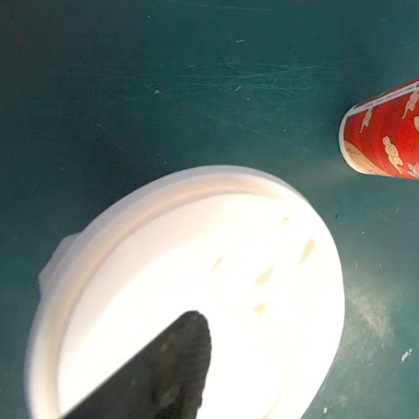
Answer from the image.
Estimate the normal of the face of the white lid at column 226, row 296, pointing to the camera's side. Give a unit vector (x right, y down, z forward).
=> x=0.14, y=0.13, z=-0.98
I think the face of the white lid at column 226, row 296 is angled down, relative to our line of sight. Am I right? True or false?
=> true
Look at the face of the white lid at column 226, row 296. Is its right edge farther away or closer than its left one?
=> farther away
